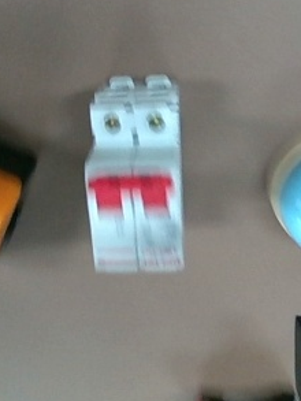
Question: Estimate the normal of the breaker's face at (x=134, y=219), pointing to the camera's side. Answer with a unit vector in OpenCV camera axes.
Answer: (-0.01, 0.57, -0.82)

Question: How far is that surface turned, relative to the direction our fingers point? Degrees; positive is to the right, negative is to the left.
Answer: 1

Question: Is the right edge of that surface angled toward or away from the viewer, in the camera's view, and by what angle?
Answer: Toward by 3 degrees

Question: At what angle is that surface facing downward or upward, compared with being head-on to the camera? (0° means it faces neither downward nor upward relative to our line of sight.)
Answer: Down by 37 degrees

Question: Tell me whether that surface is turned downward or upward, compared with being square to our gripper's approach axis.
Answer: Down

